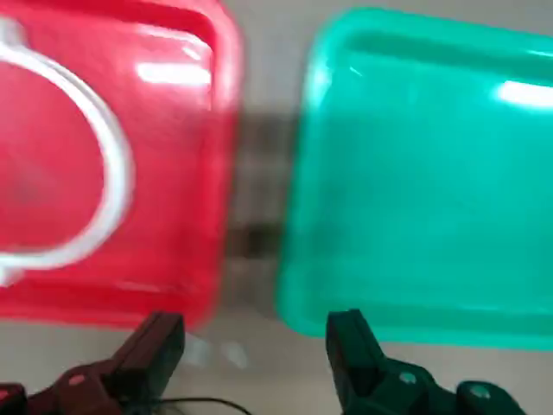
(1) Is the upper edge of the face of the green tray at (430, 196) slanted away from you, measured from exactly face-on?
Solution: no
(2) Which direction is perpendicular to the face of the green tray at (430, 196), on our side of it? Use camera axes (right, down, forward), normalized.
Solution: (0.06, 0.30, -0.95)
